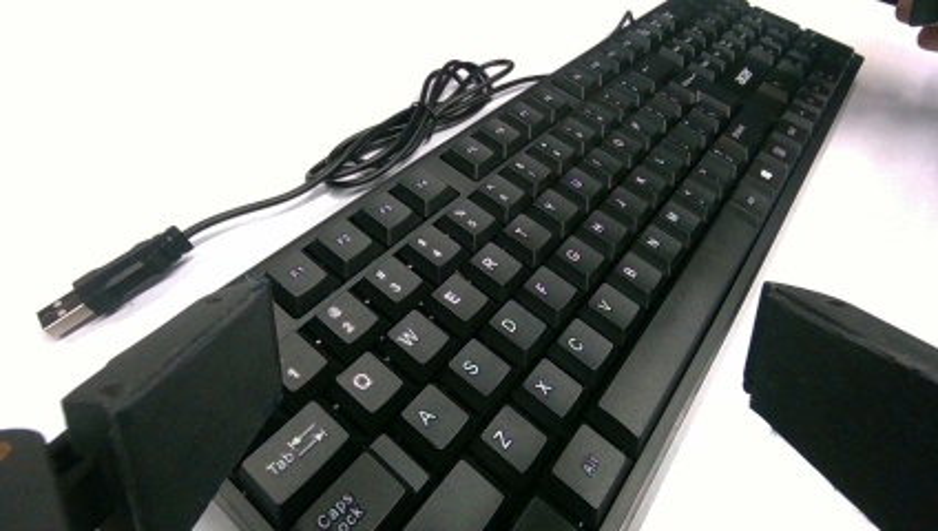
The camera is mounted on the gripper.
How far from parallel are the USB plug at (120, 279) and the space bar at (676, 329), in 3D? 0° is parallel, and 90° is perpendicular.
6 degrees
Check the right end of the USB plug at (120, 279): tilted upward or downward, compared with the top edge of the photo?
Up
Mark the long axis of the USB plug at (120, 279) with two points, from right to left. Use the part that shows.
(184, 236) and (45, 329)
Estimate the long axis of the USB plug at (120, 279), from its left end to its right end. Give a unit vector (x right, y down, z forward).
(0.61, -0.63, 0.48)
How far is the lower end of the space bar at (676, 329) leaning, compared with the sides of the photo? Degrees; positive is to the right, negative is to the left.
-31
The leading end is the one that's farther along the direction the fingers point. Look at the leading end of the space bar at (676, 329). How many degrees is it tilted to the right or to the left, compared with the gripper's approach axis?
41 degrees right
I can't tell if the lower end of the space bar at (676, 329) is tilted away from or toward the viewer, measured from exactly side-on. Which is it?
Toward
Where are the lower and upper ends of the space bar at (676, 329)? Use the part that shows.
(608, 441) and (747, 211)
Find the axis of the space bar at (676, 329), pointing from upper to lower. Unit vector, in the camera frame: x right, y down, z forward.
(-0.62, 0.55, -0.56)
